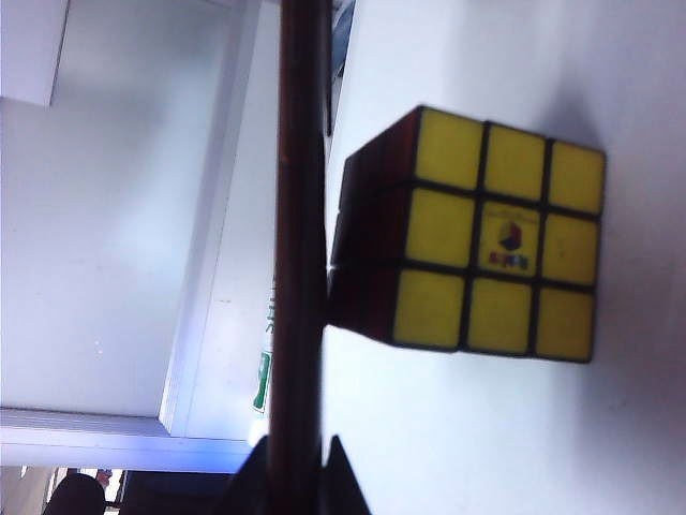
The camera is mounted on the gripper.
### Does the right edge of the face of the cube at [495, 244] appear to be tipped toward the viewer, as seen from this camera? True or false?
false

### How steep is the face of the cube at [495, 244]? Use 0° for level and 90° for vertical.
90 deg

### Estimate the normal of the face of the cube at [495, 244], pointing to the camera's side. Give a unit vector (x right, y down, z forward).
[0.30, -0.04, -0.95]

